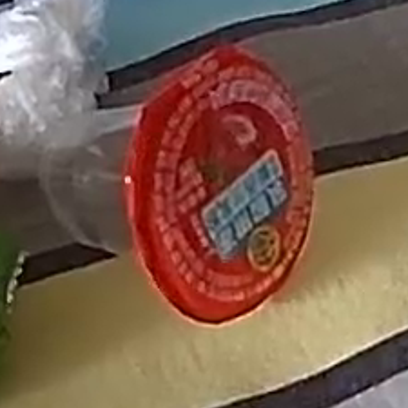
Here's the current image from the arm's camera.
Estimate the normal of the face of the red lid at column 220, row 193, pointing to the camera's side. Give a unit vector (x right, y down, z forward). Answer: [0.72, 0.07, -0.69]
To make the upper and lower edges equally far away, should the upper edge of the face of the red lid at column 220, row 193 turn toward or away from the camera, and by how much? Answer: Turn it away from the camera by 5°.
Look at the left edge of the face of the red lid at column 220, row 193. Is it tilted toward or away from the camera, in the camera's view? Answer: Toward.
